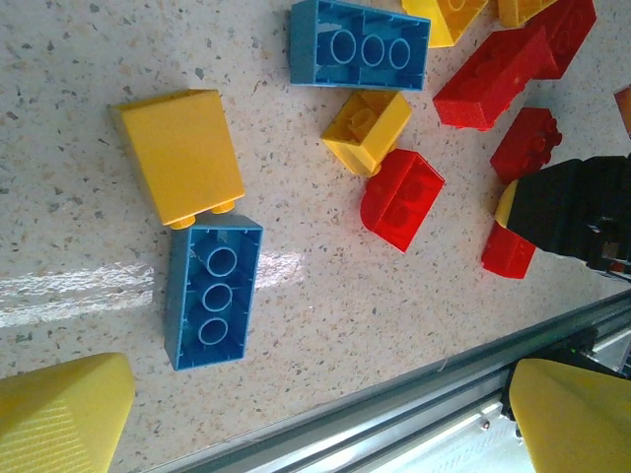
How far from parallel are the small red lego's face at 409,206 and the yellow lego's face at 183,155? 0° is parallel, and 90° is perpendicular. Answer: 9 deg
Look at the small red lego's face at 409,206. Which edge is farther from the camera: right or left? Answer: Right
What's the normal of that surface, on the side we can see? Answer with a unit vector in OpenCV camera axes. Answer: [0.44, 0.23, -0.87]
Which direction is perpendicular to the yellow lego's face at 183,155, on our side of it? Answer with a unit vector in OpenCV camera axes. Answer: [0.54, 0.30, -0.79]
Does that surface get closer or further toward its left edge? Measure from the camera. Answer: Closer
